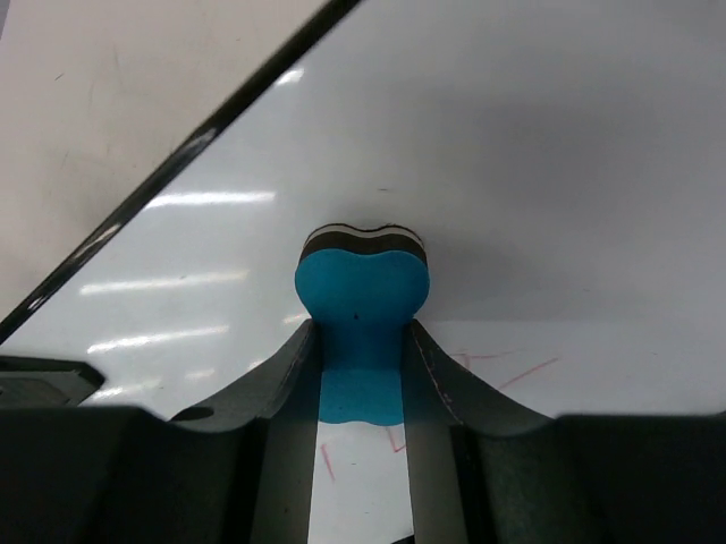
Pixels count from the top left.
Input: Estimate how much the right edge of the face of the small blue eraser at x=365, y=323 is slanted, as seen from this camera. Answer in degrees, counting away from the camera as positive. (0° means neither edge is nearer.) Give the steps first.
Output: Normal (right, down, forward): (-0.03, 0.50, -0.86)
Result: -1
